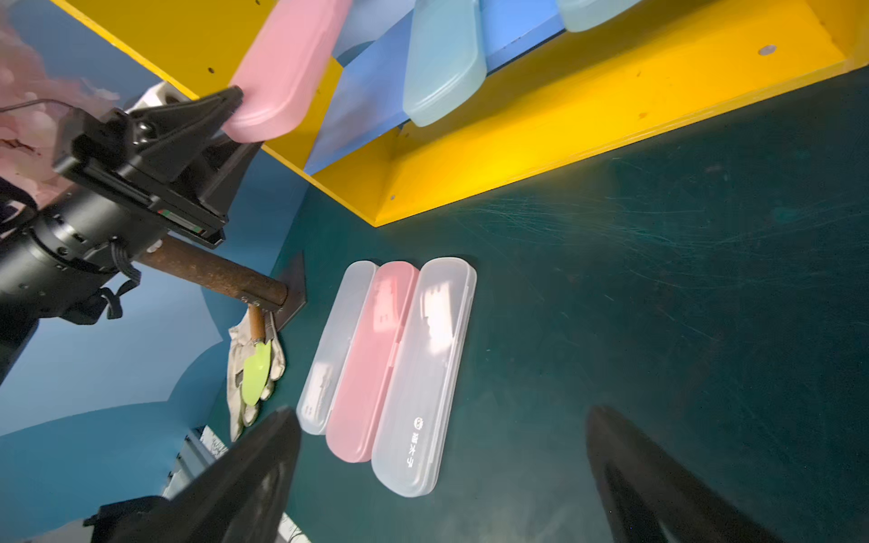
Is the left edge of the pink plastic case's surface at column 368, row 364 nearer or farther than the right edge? Farther
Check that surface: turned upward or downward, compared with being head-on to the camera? Up
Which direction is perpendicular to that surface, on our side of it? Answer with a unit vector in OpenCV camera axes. x=-0.56, y=-0.41, z=-0.72
